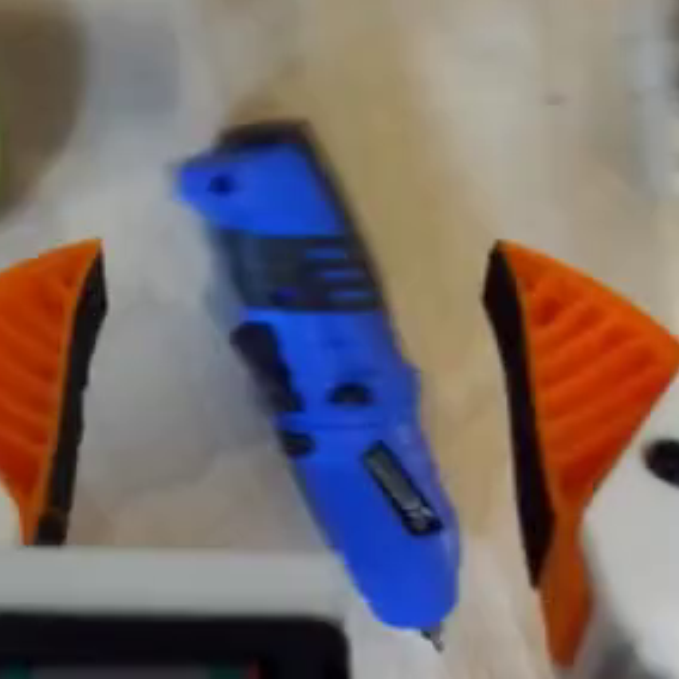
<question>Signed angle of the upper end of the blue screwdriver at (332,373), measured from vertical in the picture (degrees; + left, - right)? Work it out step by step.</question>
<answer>Ends: upper (240,127); lower (434,645)
Result: 21</answer>
